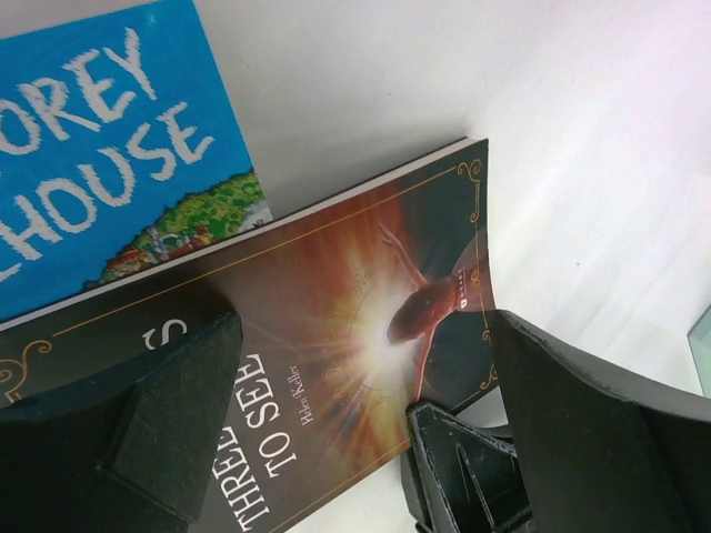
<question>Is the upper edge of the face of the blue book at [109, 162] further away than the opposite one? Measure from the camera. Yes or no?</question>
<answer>no</answer>
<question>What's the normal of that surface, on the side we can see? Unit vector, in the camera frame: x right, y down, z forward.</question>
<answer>(0.50, 0.36, -0.79)</answer>
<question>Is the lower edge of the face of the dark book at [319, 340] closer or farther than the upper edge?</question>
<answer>farther</answer>
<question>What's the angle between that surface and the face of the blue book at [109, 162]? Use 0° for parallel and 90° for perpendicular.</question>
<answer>3 degrees</answer>
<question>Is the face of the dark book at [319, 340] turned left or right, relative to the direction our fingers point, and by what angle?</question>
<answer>right by 37 degrees</answer>
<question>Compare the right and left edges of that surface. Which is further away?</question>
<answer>right</answer>
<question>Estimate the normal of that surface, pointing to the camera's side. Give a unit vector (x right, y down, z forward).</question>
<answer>(0.54, 0.34, -0.77)</answer>
